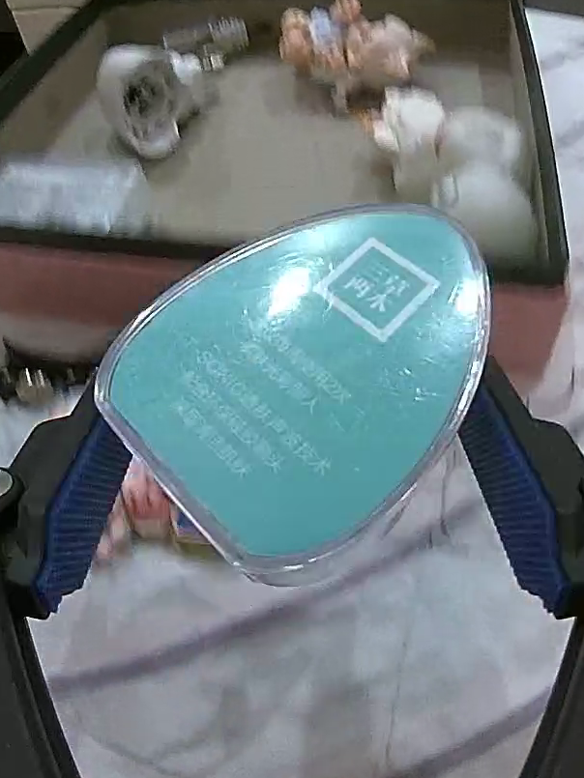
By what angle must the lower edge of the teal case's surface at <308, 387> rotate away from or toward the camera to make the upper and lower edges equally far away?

Turn it 24° away from the camera.

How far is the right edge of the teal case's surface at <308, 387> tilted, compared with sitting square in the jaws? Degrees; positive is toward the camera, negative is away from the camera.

3

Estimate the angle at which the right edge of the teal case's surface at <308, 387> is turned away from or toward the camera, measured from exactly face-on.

2° toward.

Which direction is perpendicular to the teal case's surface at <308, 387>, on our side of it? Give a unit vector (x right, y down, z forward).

(-0.05, -0.40, -0.91)

